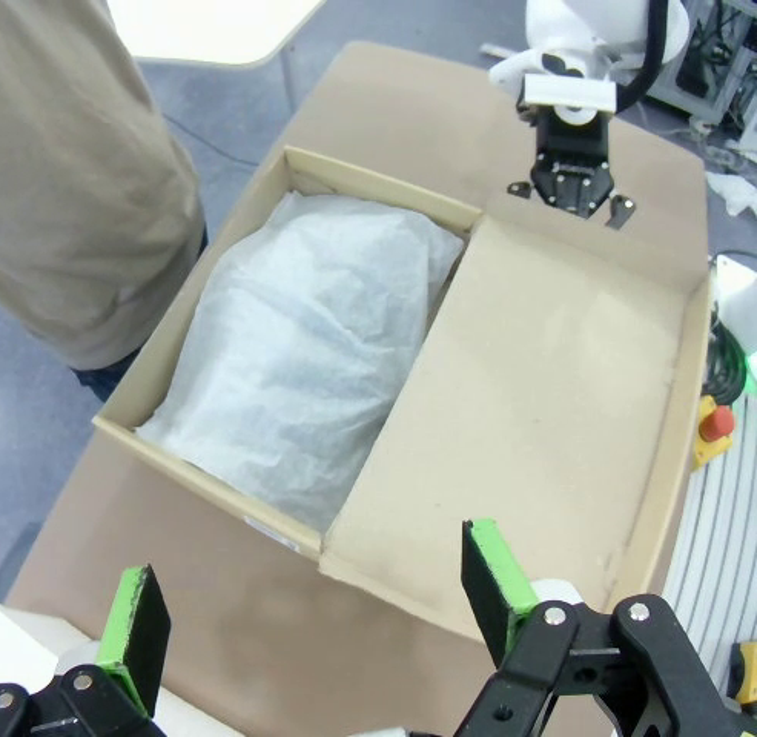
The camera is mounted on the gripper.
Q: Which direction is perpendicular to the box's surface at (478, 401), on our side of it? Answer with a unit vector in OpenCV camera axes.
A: [-0.05, -0.44, -0.90]
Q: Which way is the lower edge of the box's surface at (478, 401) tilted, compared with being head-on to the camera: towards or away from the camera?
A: Towards.
